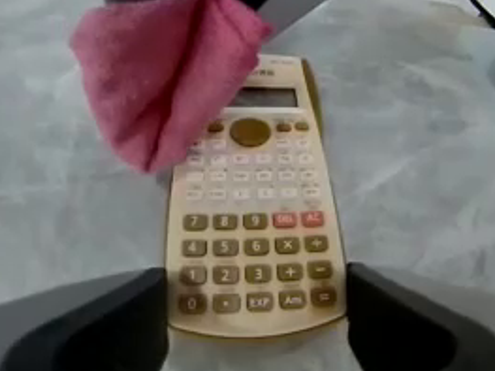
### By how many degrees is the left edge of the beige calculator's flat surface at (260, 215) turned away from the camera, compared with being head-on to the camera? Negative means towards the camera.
-6

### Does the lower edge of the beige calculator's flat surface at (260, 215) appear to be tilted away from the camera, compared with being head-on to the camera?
no

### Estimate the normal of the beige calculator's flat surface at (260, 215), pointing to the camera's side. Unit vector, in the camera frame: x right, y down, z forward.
(0.07, -0.40, -0.92)

